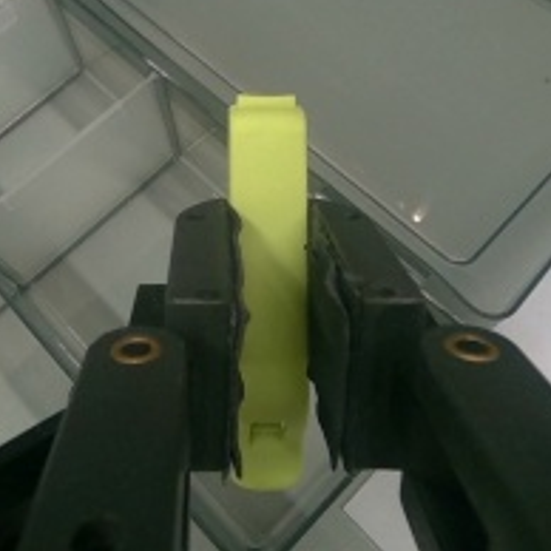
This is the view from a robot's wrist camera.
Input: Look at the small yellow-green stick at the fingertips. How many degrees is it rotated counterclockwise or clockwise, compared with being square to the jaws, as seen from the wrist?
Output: 3° CCW
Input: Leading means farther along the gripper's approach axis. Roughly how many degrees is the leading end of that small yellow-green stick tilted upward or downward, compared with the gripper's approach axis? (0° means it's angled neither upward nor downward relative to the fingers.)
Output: 75° up
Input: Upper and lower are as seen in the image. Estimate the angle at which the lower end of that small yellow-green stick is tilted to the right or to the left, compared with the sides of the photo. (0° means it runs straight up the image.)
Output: 2° right
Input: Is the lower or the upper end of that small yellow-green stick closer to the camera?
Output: upper
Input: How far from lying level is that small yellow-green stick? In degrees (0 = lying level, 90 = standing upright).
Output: 27°
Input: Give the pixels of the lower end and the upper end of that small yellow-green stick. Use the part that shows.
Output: <280, 490> and <264, 96>
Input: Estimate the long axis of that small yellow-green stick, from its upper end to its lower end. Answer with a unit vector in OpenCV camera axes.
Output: [0.03, 0.99, 0.15]
